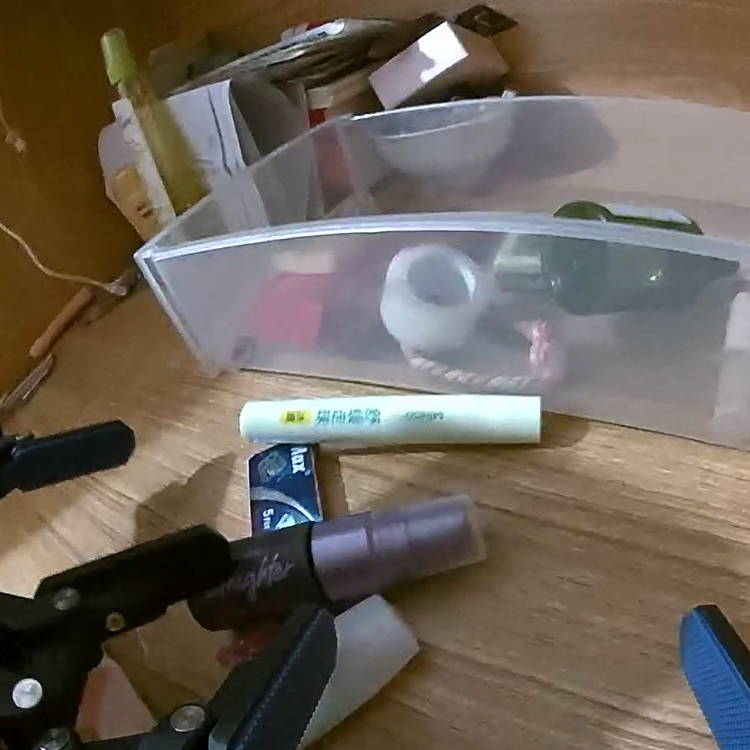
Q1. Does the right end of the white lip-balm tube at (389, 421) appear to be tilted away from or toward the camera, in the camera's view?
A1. toward

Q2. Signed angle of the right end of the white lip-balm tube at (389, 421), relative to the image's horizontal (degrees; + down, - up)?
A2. -1

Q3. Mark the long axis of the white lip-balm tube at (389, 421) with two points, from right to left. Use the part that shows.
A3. (540, 420) and (240, 426)

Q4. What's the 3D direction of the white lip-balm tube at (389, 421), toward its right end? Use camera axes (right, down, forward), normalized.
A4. x=0.95, y=-0.03, z=-0.30

